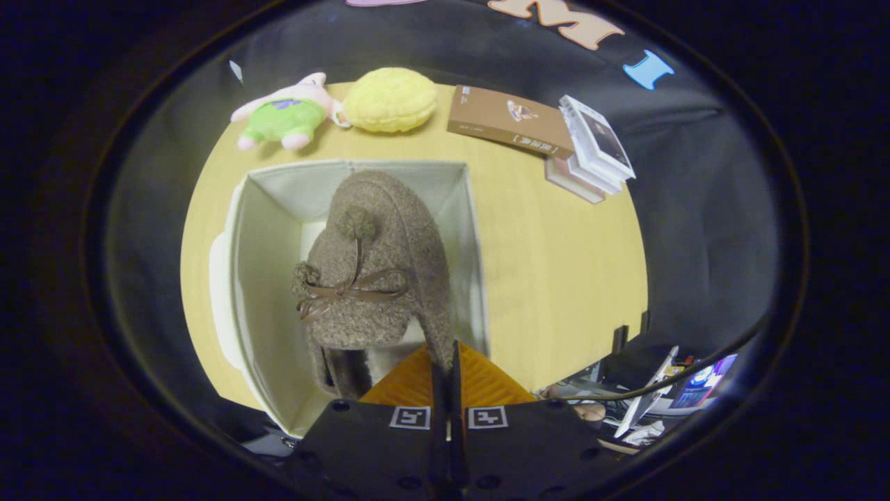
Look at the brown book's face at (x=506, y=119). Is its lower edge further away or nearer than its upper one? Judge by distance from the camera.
nearer
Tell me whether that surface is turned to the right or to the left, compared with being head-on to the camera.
right
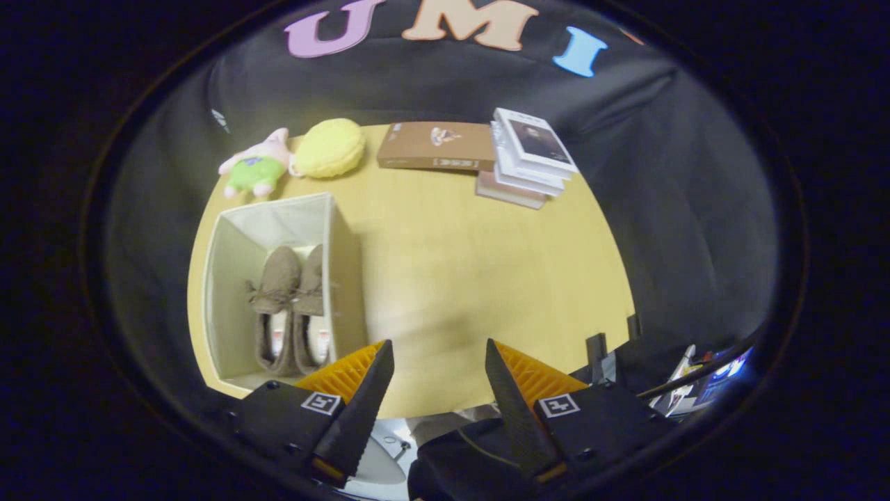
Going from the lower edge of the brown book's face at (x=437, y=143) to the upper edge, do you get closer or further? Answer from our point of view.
further
